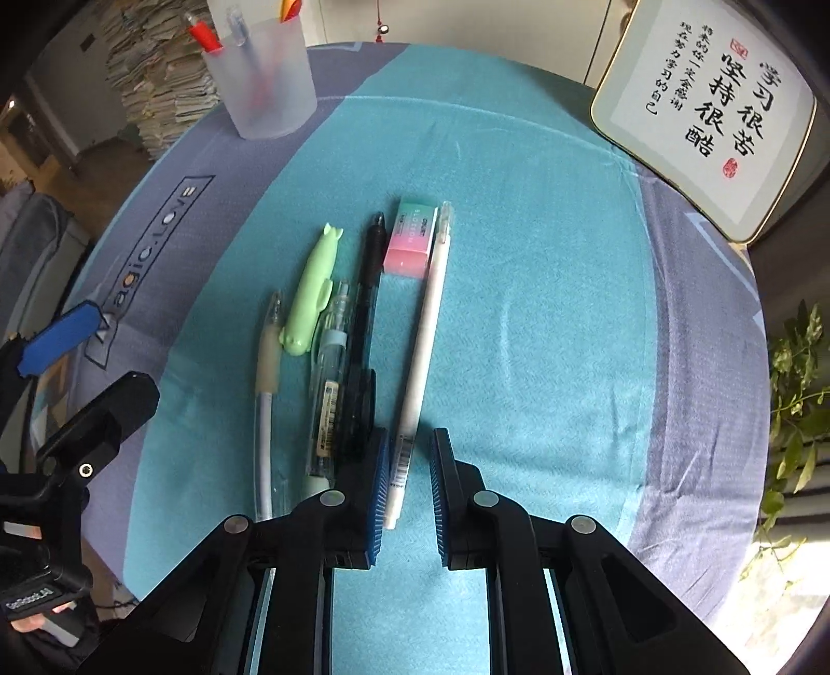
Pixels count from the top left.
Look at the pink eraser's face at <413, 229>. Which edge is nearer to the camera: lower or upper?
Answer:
Lower
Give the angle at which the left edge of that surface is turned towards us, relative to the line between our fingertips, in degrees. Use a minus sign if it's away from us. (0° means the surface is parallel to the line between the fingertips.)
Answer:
-1
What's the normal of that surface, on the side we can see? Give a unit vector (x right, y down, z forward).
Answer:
(0.00, -0.35, -0.93)
